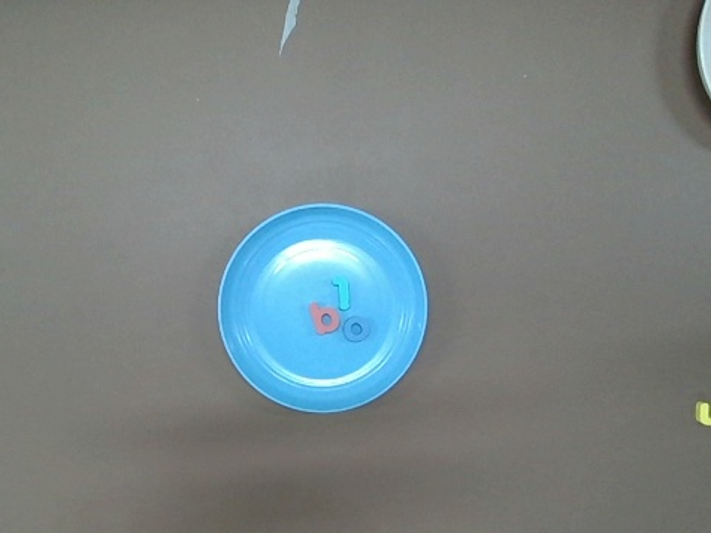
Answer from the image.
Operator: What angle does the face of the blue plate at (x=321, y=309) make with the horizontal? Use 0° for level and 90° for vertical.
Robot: 1°
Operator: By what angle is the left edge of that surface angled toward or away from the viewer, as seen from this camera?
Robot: 2° toward
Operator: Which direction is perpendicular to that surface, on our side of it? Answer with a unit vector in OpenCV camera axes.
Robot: [0.09, -0.03, -1.00]
